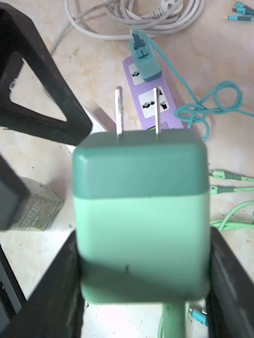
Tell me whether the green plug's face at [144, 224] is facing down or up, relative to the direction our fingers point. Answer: up
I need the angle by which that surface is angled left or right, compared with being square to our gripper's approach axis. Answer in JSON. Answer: {"direction": "left", "degrees": 3}
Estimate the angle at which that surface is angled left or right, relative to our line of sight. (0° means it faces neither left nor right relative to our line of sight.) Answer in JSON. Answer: {"direction": "left", "degrees": 2}
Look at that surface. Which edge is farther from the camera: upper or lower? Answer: the lower edge
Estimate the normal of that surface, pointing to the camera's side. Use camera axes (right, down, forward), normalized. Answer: [-0.10, 0.35, -0.93]
